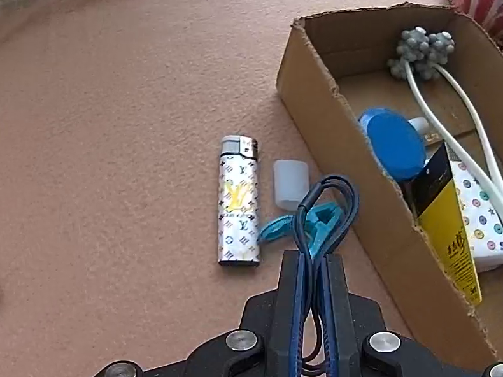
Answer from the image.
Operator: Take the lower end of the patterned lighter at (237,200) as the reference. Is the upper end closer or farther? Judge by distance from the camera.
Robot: Farther
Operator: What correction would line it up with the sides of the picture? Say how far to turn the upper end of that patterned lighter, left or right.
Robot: Turn it 1° right
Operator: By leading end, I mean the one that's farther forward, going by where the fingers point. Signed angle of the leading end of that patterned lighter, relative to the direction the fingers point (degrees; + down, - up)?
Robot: -43
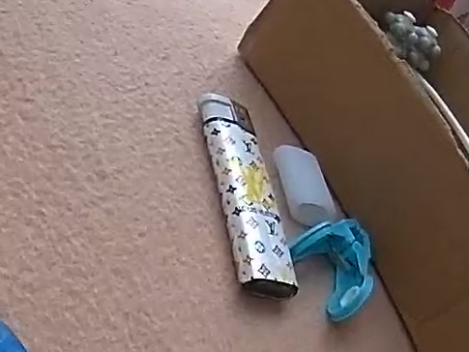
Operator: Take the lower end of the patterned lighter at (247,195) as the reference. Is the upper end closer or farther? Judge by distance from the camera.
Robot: Farther
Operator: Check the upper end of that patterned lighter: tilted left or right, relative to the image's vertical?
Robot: Left
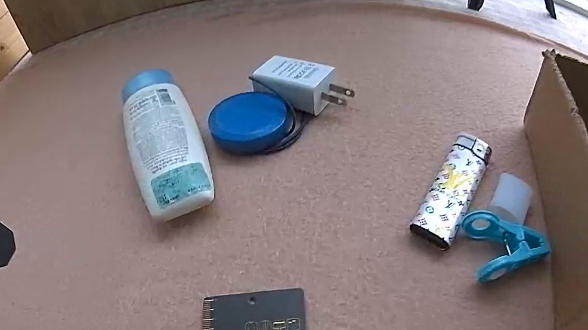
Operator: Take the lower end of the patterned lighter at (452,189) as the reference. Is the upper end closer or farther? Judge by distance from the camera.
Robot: Farther
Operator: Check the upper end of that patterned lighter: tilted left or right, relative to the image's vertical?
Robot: Right
